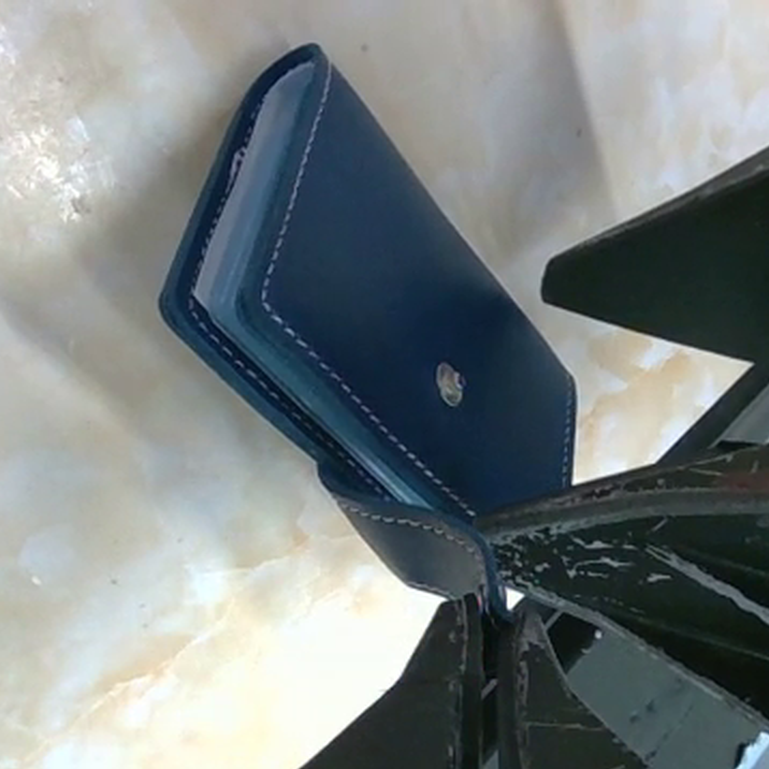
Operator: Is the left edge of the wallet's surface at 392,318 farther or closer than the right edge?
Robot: closer
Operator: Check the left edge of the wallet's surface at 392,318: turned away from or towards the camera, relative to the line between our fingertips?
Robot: towards
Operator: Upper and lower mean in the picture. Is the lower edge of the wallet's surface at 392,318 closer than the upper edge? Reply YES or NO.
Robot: YES
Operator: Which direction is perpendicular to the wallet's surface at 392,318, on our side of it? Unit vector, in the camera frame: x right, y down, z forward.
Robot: (0.78, -0.26, -0.57)
